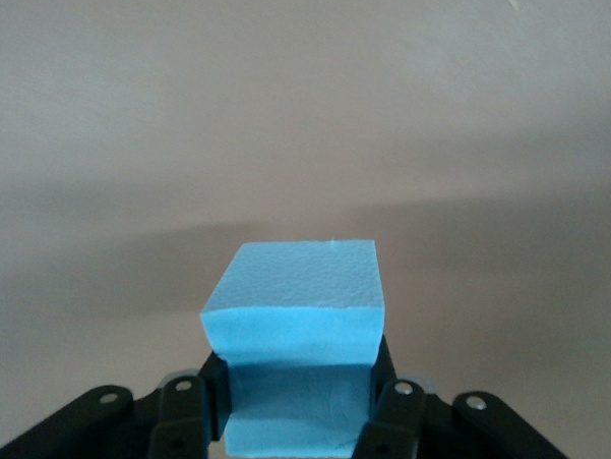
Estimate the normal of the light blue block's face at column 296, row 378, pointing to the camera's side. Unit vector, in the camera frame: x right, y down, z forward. x=-0.07, y=0.28, z=-0.96
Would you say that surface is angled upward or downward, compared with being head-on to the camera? Down.
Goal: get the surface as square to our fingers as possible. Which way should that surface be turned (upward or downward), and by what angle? Turn it 10 degrees up.
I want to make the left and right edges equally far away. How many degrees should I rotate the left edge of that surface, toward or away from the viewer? Turn it 6 degrees toward the viewer.
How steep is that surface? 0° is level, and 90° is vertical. 4 degrees.
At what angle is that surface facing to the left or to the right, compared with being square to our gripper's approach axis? 1 degree left.
